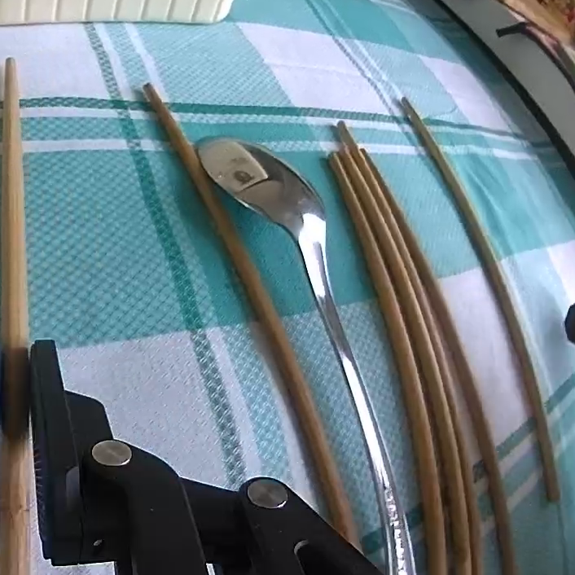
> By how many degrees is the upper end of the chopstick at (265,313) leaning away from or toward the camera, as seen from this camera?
19° away from the camera
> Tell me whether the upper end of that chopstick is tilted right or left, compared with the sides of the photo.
left
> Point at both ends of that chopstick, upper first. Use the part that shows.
(145,85) and (350,552)
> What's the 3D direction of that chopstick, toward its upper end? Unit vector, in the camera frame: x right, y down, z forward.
(-0.44, -0.85, 0.27)
